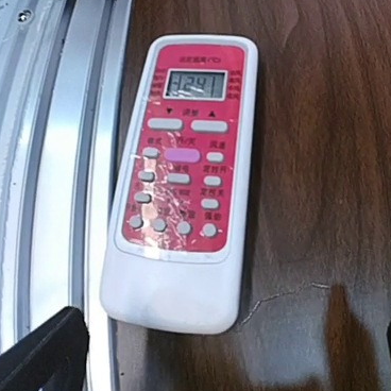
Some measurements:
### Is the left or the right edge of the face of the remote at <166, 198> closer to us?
right

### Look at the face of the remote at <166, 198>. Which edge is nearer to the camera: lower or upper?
lower

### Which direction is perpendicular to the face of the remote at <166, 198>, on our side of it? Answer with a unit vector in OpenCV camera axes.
x=-0.15, y=-0.26, z=-0.95

